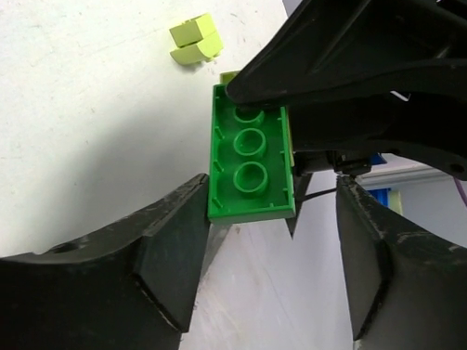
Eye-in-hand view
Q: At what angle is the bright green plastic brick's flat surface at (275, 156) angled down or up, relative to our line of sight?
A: up by 30°
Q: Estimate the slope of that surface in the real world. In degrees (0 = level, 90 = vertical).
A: 69°
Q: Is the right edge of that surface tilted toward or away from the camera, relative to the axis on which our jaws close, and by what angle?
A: toward the camera by 3°
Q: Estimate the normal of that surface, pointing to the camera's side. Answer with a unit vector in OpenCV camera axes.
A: [-0.18, -0.45, -0.87]
